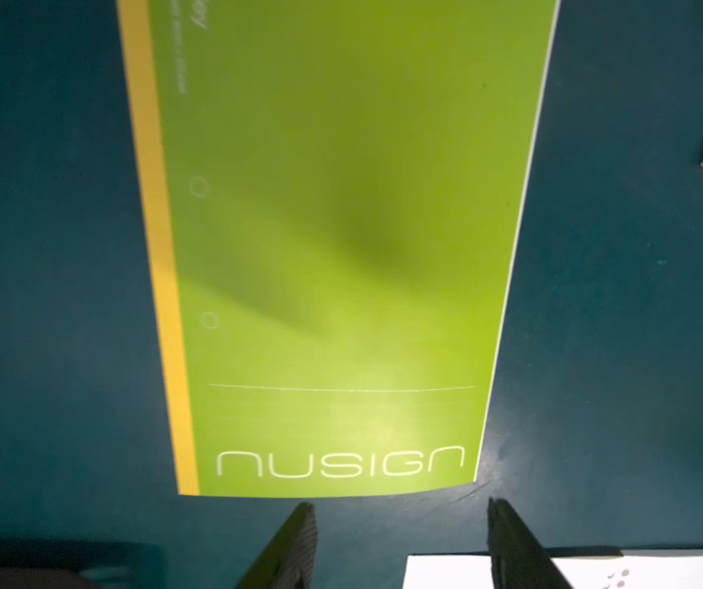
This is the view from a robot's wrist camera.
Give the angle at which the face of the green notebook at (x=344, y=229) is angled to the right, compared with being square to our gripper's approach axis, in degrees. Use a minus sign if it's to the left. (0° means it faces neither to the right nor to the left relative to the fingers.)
8
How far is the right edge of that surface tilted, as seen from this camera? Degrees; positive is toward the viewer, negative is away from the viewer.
2
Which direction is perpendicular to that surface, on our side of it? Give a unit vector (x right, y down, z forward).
x=-0.01, y=0.27, z=-0.96
